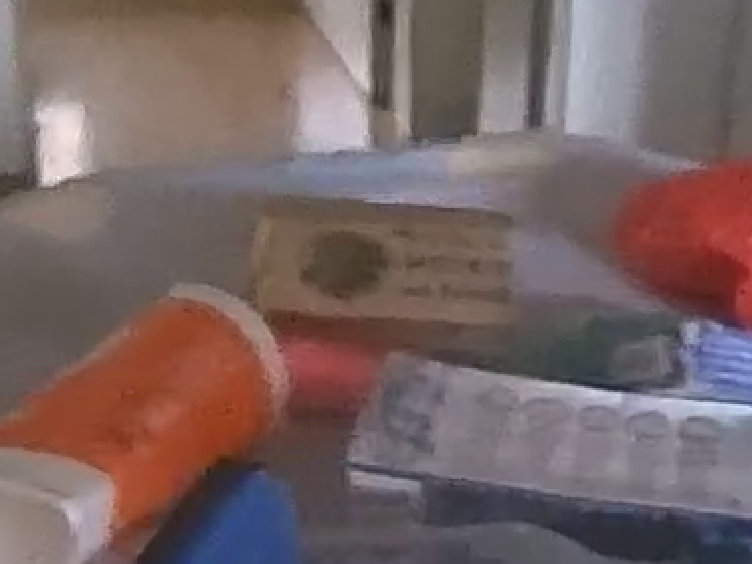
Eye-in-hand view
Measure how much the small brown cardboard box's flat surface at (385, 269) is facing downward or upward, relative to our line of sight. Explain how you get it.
Normal (right, down, forward): x=-0.04, y=-0.53, z=-0.85
Result: 33 degrees up

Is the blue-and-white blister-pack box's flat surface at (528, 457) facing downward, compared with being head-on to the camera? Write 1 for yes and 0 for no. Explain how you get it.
Normal (right, down, forward): x=0.04, y=-0.85, z=-0.52
Result: 0

